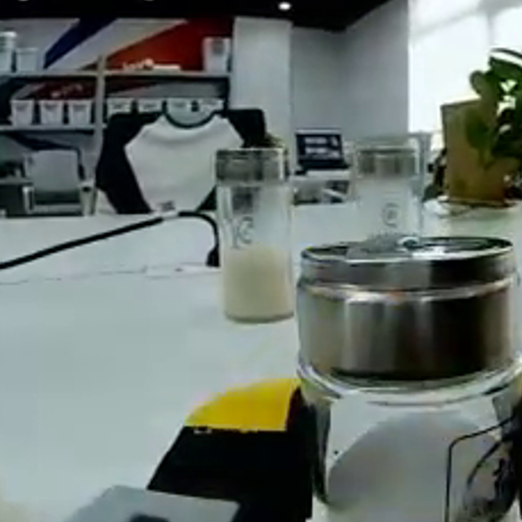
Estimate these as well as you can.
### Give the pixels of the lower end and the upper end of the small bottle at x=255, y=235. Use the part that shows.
x=263, y=321 and x=250, y=148

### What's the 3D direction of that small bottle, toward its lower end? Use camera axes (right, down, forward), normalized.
[0.07, 0.97, 0.22]

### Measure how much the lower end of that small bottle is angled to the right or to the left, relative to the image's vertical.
to the right by 4 degrees

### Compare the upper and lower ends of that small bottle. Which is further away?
the lower end

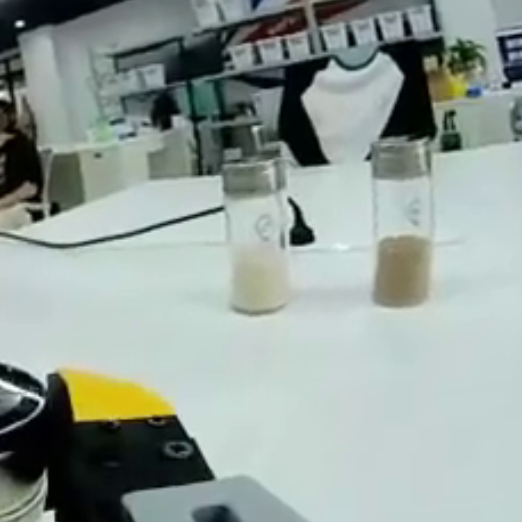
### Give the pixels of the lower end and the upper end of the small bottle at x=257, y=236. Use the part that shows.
x=260, y=313 and x=248, y=160

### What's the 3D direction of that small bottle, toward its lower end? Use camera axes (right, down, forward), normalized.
[0.09, 0.95, 0.30]

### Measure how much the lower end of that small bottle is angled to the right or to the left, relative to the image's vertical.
to the right by 5 degrees

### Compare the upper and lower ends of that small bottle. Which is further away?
the lower end

